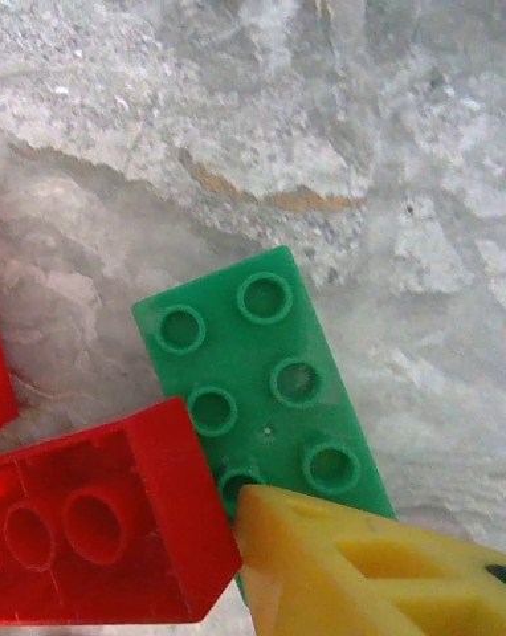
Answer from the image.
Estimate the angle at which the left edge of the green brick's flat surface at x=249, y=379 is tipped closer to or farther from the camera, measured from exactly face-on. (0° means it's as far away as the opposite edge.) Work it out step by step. Normal (right, down, forward): [0.11, 0.00, -0.99]
Result: 6 degrees closer
